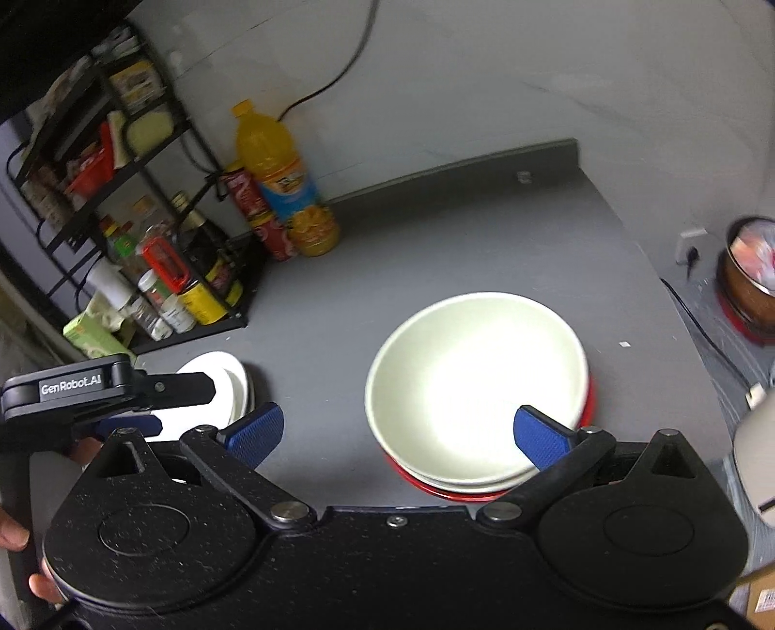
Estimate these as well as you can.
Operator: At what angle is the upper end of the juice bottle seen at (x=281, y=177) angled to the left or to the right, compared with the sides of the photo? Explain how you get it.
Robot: Ends: upper (x=240, y=102); lower (x=325, y=253)
Result: Left by 29 degrees
